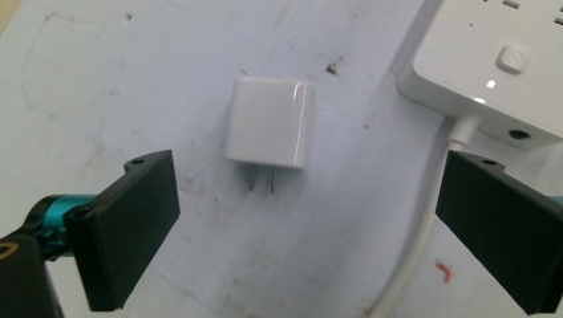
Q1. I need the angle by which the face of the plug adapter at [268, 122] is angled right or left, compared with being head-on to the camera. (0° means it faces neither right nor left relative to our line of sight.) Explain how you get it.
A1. Normal (right, down, forward): [-0.13, -0.09, -0.99]
Result: 10 deg left

